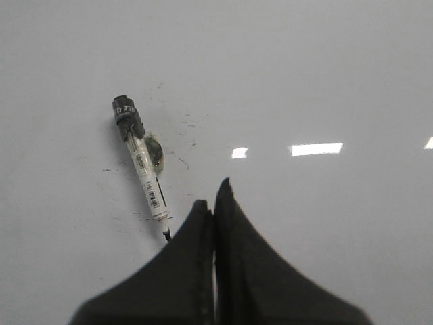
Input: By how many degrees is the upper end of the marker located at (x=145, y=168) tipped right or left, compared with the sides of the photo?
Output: Left by 19°.
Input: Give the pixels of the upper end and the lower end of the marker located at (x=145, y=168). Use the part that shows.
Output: (x=119, y=96) and (x=170, y=240)
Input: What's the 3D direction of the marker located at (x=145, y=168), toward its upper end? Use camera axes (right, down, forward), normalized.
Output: (-0.33, -0.94, -0.02)
